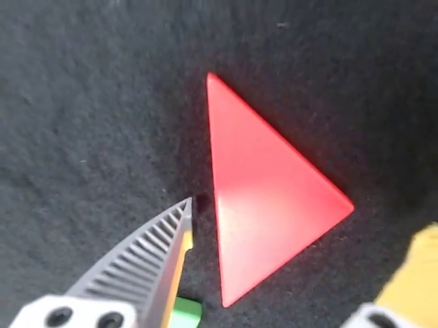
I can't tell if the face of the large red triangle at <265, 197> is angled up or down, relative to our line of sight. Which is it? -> Down
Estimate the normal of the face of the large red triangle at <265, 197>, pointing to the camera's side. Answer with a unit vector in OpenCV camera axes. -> (-0.04, 0.39, -0.92)
